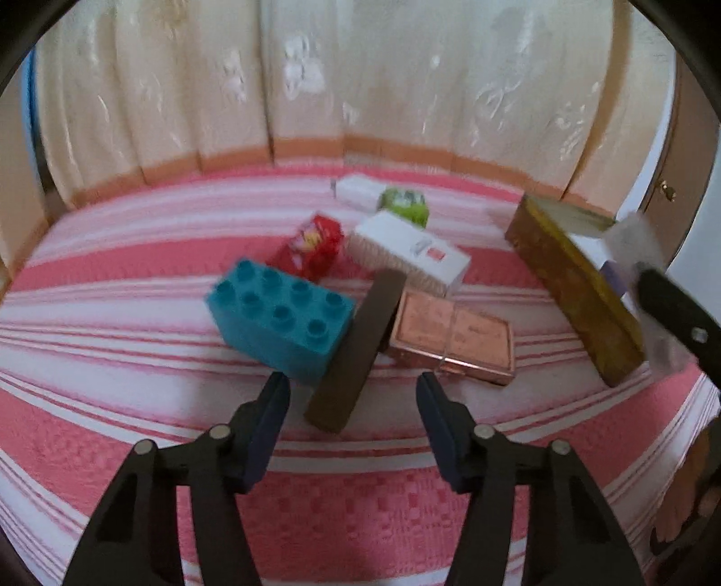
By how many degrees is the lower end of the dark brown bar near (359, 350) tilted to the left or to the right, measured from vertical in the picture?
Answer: To the left by 26°
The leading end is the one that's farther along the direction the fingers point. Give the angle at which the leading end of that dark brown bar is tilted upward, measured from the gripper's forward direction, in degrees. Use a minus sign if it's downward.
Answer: 33
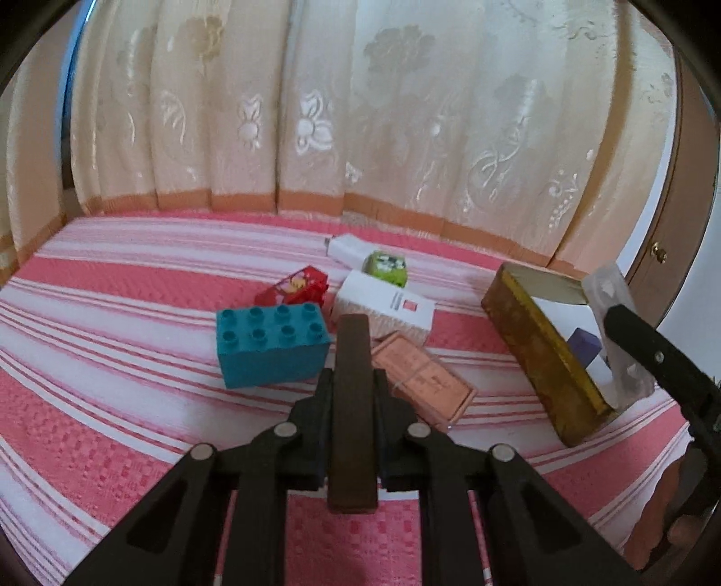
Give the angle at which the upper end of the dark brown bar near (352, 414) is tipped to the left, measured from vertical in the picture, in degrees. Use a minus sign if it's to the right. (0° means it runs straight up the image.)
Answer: 0
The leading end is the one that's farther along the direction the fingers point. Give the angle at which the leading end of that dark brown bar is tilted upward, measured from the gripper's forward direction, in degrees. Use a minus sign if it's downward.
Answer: 25
